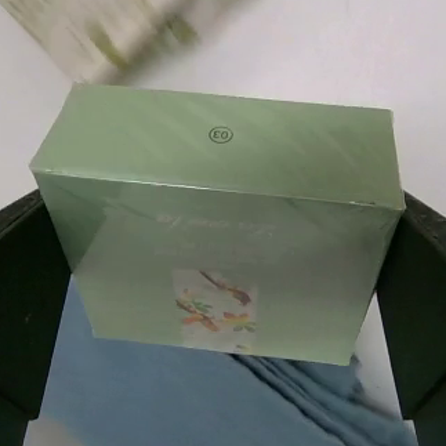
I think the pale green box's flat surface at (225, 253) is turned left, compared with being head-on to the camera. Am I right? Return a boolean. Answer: True
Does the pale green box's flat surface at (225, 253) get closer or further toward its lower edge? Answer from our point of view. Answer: Further
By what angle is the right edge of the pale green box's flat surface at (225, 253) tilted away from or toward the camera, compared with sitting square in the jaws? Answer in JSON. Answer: {"direction": "toward", "degrees": 6}
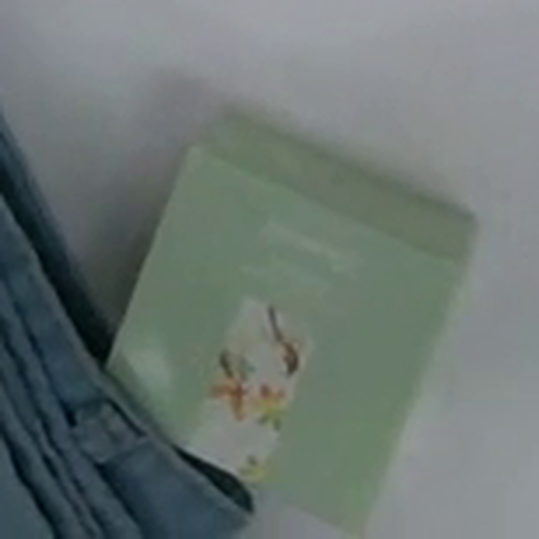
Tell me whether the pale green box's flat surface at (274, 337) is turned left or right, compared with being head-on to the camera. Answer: Left
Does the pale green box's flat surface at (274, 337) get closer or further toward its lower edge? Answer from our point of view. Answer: Further
